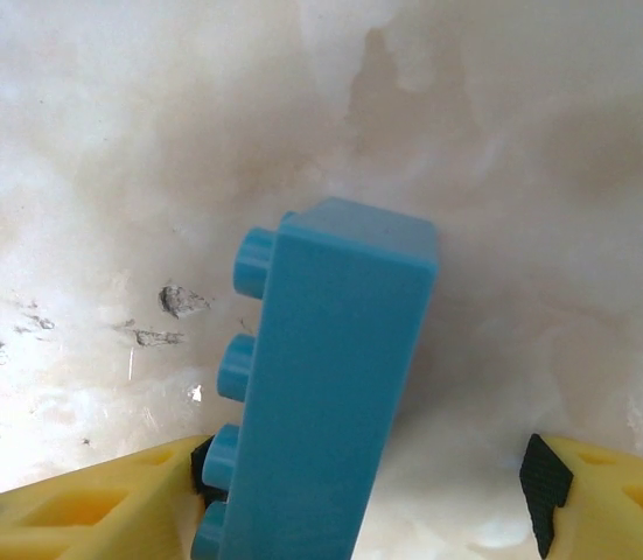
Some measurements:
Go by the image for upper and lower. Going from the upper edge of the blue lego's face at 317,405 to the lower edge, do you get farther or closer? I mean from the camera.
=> Farther
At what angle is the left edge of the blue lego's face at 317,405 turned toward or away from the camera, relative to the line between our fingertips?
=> Away by 6 degrees
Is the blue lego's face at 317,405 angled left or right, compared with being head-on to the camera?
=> Left
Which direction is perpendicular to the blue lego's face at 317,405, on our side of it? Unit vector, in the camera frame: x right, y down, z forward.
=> [-0.21, 0.31, -0.93]
